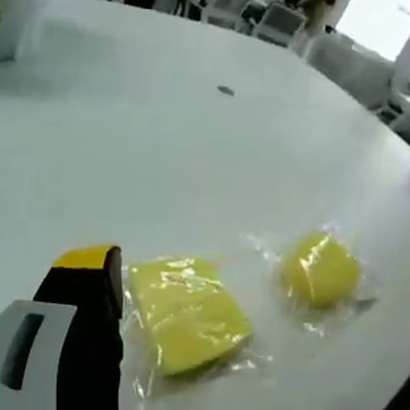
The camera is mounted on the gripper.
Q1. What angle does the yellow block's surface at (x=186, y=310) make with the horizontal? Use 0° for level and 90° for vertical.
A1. 4 deg

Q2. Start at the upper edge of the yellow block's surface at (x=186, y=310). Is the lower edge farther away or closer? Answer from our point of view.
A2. closer

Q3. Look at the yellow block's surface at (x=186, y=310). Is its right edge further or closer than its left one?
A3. further

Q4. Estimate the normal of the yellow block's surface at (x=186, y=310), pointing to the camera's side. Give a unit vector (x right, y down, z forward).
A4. [0.34, -0.59, -0.73]

